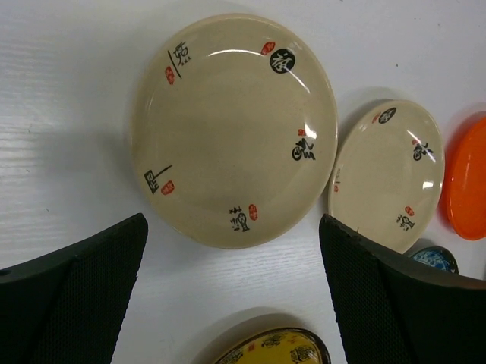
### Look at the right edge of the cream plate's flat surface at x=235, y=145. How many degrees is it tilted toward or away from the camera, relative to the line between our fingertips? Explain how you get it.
Normal (right, down, forward): x=0.45, y=0.17, z=-0.88
Line between the fingertips: x=1.00, y=0.01, z=-0.01
Result: away by 27°

